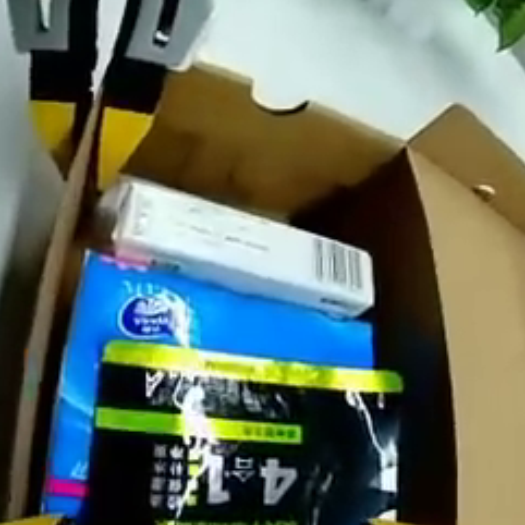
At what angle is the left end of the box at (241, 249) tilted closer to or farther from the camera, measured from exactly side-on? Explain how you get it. Ends: left (104, 212); right (376, 291)
Axis, right to left (right, down, forward): x=-0.90, y=-0.26, z=-0.36
Result: closer to the camera by 20 deg
